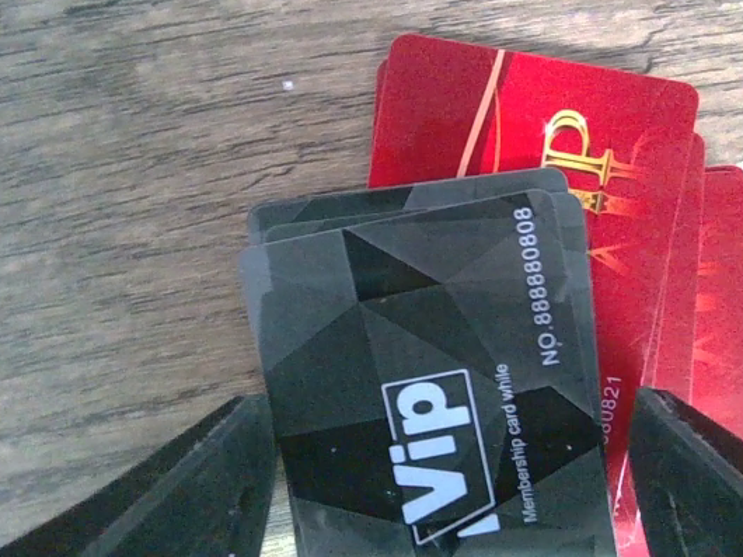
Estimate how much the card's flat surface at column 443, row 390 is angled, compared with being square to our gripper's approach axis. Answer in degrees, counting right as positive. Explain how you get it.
Normal (right, down, forward): (-0.12, 0.17, -0.98)
Fingers: (0.13, -0.50, 0.85)
Result: 1

